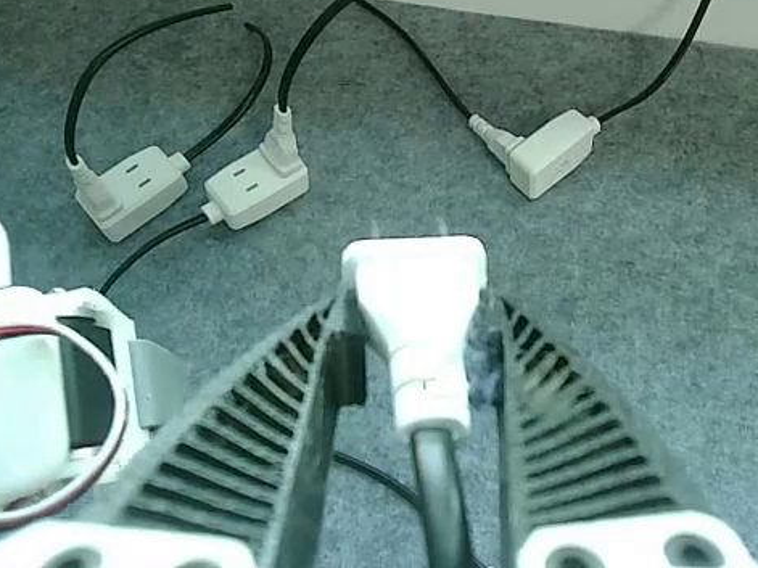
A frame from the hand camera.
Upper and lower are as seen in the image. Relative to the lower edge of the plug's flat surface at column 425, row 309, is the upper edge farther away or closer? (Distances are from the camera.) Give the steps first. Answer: Normal (right, down, forward): [-0.09, -0.64, -0.76]
Result: farther away
